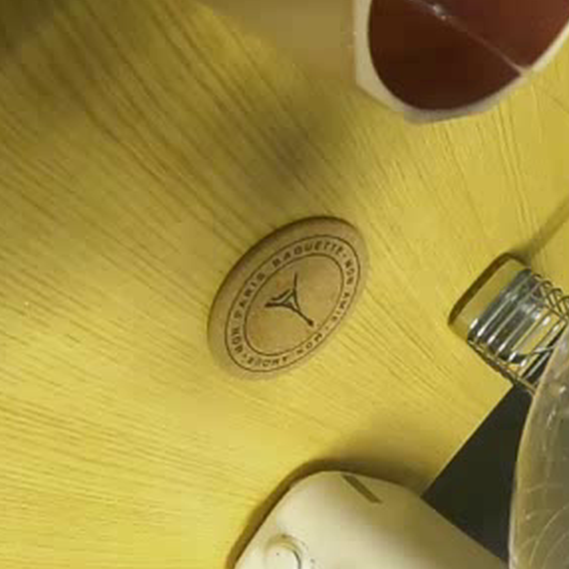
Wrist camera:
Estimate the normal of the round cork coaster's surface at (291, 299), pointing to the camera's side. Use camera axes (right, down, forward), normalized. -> [0.62, 0.41, -0.67]
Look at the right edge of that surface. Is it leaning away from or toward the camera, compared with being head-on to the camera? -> Away.
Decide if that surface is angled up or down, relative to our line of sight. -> Down.
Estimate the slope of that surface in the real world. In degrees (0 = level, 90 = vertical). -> 2 deg.
